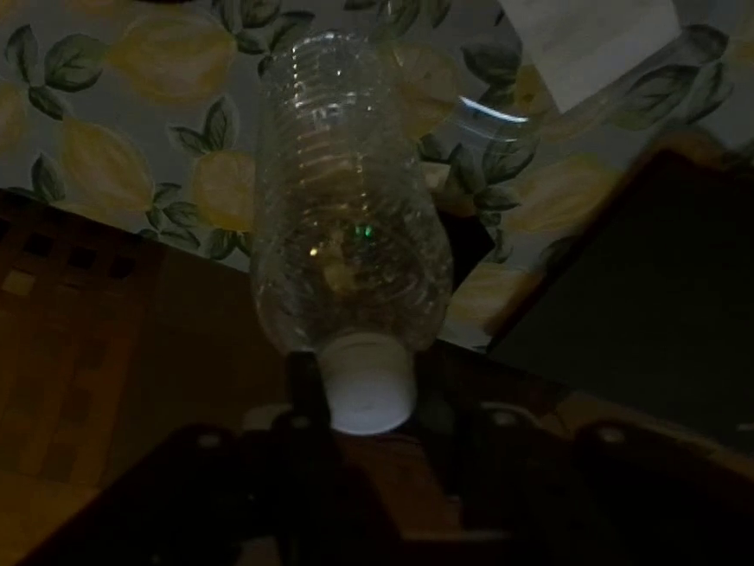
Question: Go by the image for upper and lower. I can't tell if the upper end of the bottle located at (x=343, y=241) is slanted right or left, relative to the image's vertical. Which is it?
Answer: left

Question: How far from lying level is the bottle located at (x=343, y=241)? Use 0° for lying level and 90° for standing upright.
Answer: 74°

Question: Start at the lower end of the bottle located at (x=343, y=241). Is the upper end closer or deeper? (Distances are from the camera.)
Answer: deeper

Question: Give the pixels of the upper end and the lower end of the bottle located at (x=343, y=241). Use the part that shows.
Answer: (x=311, y=36) and (x=374, y=434)

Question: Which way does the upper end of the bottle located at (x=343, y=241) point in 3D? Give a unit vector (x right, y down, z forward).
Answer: (-0.15, -0.77, 0.62)

